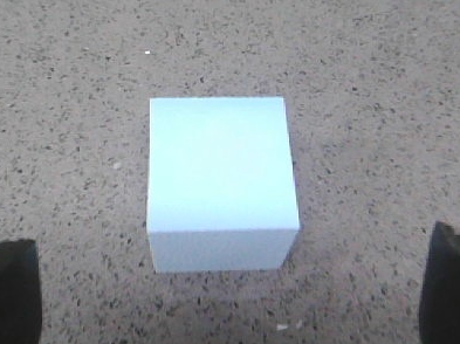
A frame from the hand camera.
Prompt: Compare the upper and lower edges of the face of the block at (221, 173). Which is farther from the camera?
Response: the upper edge

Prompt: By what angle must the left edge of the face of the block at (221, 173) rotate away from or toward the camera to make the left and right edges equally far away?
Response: turn it 2 degrees away from the camera

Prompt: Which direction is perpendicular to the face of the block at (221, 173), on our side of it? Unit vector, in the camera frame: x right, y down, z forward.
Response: [0.05, -0.44, -0.90]

